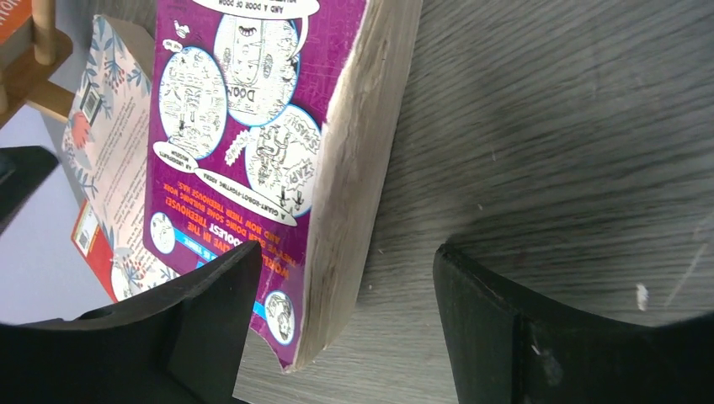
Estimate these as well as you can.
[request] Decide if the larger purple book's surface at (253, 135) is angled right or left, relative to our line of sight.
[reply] Left
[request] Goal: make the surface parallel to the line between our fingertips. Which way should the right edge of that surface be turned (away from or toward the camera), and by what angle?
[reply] Turn it away from the camera by 34 deg
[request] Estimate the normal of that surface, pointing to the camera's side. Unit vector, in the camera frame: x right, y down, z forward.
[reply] [-0.55, 0.15, -0.82]
